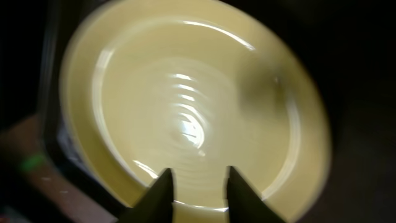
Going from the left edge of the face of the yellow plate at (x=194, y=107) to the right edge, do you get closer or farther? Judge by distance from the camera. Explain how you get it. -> Normal (right, down, forward): x=-0.31, y=0.40, z=-0.86
Result: closer
